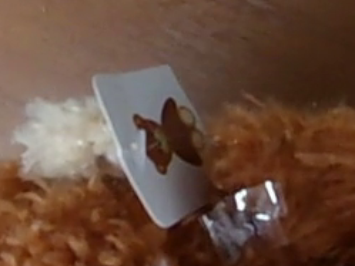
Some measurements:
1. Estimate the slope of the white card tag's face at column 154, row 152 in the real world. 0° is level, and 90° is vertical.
67°
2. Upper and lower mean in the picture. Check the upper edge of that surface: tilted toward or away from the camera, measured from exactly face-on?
Away
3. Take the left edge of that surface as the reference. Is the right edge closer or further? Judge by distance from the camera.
Further
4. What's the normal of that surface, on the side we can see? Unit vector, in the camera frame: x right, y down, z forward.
(0.64, -0.50, -0.59)
